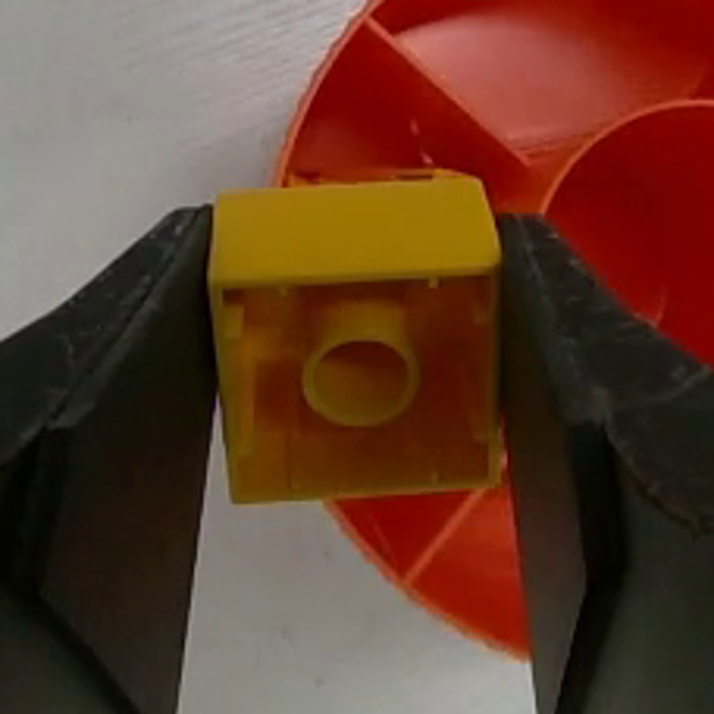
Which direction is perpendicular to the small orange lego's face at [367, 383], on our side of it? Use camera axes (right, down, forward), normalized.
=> x=0.04, y=0.54, z=-0.84
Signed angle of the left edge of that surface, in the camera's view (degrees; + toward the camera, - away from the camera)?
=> 4
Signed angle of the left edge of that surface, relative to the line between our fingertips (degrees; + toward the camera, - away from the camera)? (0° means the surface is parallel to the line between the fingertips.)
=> 4
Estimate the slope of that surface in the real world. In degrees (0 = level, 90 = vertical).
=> 27 degrees
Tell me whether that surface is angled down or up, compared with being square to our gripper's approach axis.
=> up
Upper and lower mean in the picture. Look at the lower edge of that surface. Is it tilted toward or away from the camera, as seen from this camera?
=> away from the camera
